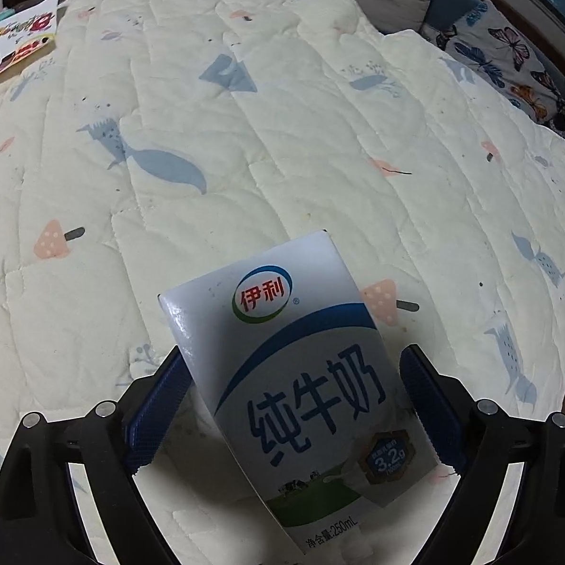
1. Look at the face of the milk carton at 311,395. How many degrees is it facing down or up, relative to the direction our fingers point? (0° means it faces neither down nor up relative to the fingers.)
Up by 33°.
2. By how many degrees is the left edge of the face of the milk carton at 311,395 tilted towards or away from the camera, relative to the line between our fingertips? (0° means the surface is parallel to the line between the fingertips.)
Towards by 14°.
